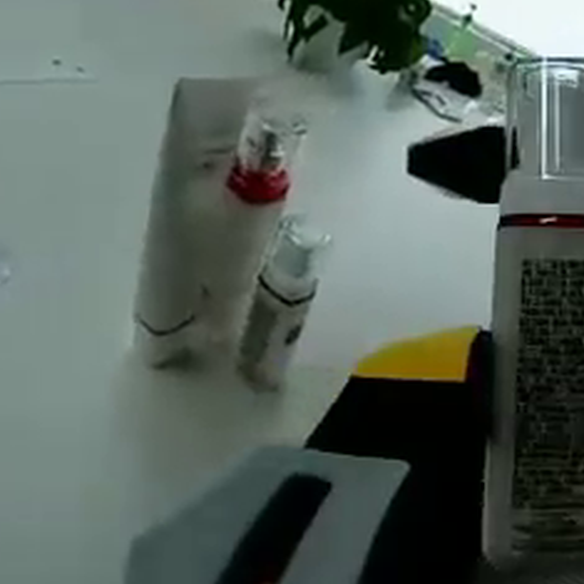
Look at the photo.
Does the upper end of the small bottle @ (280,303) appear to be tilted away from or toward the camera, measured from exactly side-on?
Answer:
Toward the camera.
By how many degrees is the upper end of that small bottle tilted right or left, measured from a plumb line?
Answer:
1 degree left.
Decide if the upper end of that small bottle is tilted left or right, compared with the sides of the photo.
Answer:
Right.
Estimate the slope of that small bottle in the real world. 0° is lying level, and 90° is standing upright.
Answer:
87 degrees.
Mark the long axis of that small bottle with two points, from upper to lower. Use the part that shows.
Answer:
(308,220) and (256,386)
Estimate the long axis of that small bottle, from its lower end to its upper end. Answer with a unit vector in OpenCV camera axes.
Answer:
(0.29, -0.78, -0.56)
